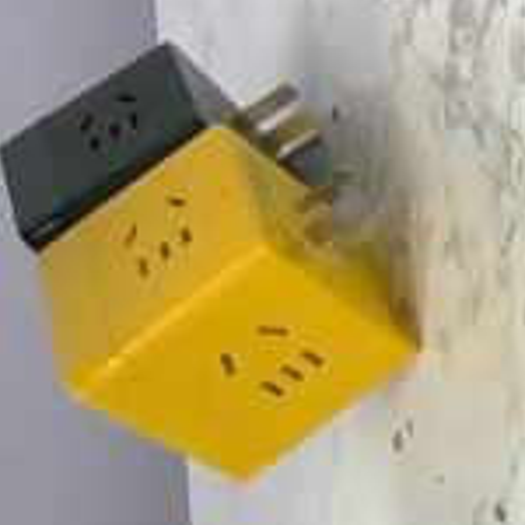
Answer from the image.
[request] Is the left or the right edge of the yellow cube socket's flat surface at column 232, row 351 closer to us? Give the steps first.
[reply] Normal (right, down, forward): x=0.14, y=0.57, z=-0.81
Result: left
